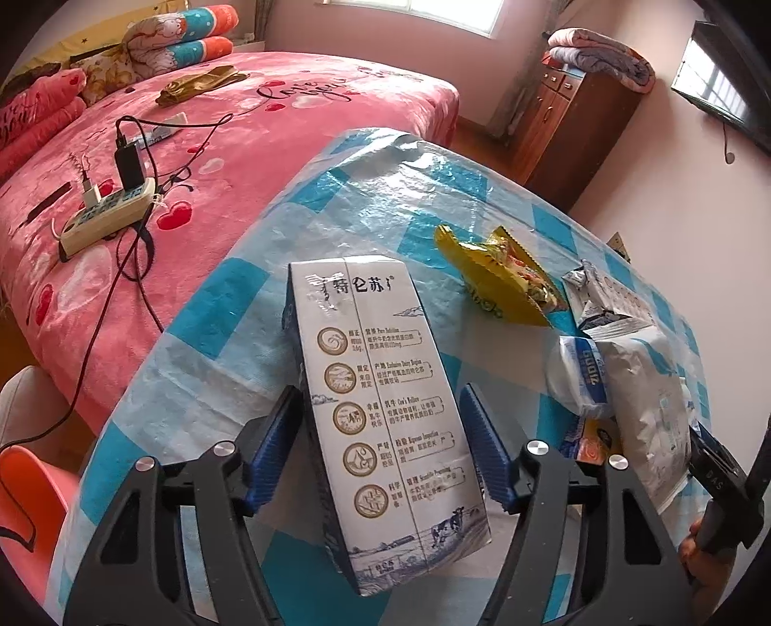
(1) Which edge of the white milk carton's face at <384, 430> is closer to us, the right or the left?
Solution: left
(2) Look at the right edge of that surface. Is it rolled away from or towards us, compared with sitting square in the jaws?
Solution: away
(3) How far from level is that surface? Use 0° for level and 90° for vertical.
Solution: 4 degrees
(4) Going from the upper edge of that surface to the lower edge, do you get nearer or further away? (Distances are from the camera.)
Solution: nearer
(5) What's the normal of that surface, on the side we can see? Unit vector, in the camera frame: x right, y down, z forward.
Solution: x=0.32, y=-0.51, z=-0.80
